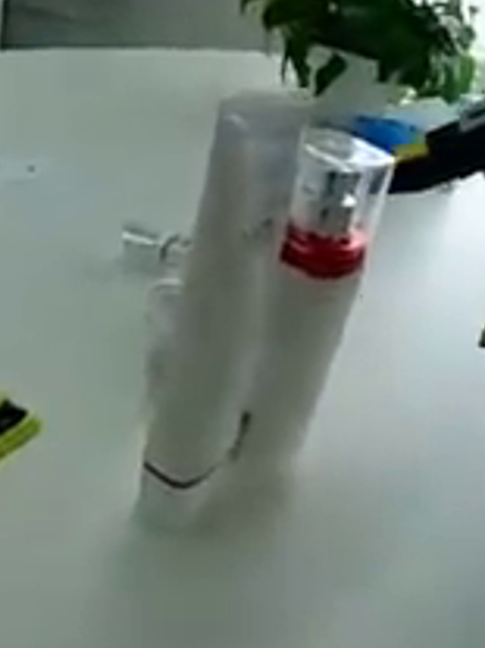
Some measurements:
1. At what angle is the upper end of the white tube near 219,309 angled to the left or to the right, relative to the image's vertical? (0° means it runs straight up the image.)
13° right
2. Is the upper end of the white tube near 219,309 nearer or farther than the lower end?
nearer
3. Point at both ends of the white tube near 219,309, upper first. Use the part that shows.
265,88 and 166,527
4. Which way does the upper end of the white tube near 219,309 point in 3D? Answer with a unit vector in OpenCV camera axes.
(0.21, -0.84, -0.50)
